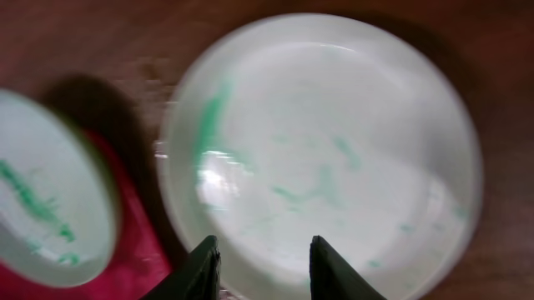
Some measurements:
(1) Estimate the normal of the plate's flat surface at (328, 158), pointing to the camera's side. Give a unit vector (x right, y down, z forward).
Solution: (-0.29, 0.18, -0.94)
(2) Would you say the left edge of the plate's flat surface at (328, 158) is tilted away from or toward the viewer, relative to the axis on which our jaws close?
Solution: Away
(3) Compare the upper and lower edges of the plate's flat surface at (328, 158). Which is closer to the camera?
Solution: Upper
